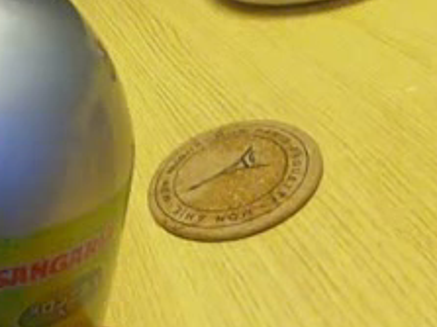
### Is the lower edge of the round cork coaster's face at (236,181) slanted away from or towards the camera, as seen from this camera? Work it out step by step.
Normal (right, down, forward): x=-0.29, y=-0.70, z=-0.66
Result: Towards the camera

